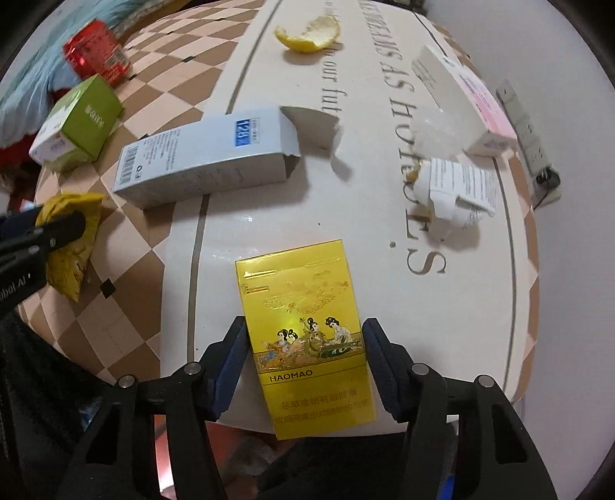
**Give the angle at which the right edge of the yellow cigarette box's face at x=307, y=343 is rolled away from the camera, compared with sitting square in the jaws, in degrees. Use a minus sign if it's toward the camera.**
2

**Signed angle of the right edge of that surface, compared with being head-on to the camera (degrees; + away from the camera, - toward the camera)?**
2

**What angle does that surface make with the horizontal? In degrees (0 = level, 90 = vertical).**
1°

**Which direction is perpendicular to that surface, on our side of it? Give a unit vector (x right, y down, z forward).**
(0.04, -0.21, -0.98)

